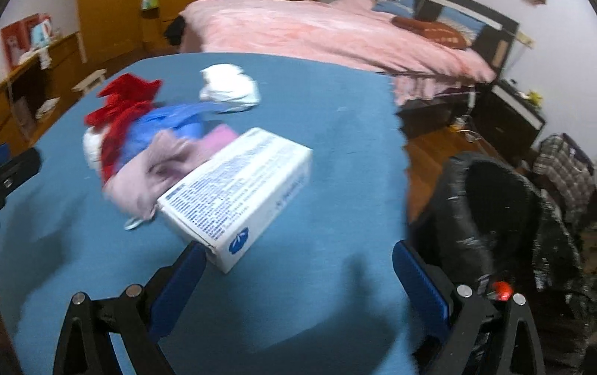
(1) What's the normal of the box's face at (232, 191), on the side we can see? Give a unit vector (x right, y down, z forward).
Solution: x=0.12, y=-0.66, z=-0.74
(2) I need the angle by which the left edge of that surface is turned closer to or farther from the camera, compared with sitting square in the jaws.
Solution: Closer by 7 deg
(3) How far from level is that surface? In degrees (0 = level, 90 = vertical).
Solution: 3 deg
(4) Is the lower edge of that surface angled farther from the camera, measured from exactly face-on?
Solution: No
